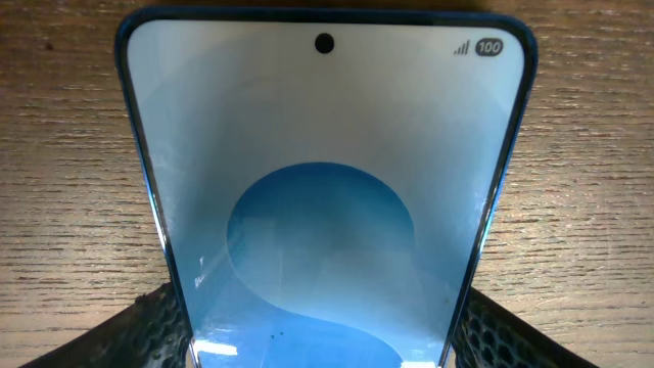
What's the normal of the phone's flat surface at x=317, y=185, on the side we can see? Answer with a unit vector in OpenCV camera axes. [0.02, 0.46, -0.89]
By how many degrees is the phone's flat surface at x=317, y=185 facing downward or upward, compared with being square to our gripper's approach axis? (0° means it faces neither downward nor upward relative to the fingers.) 1 degree downward.
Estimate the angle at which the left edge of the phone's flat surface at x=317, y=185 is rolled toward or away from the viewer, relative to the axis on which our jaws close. 1 degree toward the viewer.
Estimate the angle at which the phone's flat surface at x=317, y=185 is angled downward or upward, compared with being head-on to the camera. 27 degrees downward.
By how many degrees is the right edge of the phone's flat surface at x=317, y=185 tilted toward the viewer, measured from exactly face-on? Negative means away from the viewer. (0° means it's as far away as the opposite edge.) 0
